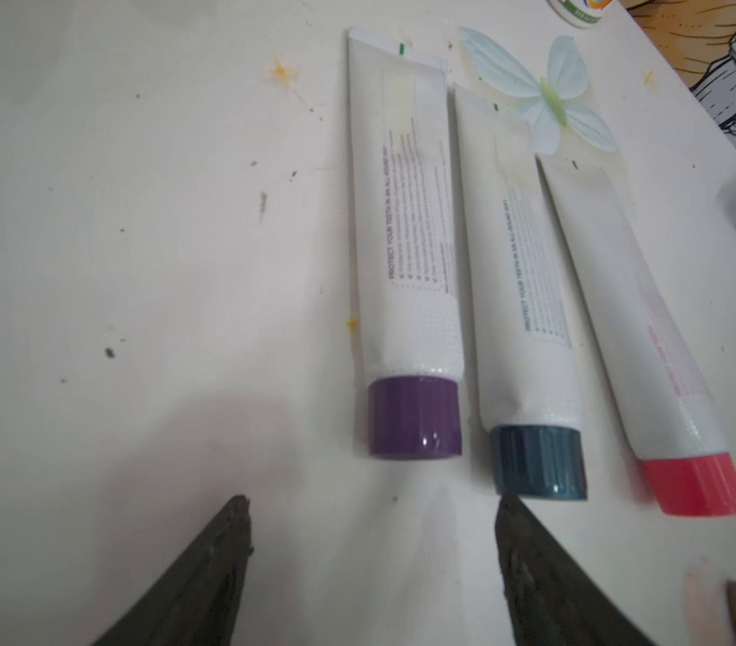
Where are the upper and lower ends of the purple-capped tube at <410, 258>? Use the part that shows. <401, 23> and <417, 459>
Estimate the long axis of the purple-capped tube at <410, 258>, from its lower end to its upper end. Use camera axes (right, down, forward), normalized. x=0.02, y=-0.92, z=0.40
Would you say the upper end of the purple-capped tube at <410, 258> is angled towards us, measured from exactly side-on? no
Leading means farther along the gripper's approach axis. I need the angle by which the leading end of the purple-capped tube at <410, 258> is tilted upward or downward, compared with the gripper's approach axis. 38 deg up
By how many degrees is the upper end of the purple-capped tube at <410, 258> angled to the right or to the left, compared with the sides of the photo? 2 deg left
